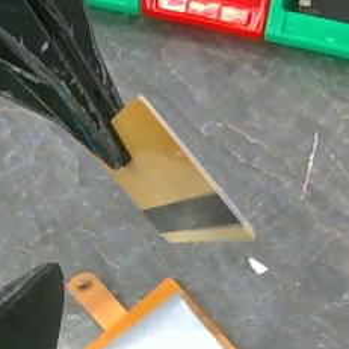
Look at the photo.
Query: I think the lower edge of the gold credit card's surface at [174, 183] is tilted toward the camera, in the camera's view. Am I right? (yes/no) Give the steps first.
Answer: Normal (right, down, forward): (-0.66, 0.62, -0.42)
Result: No
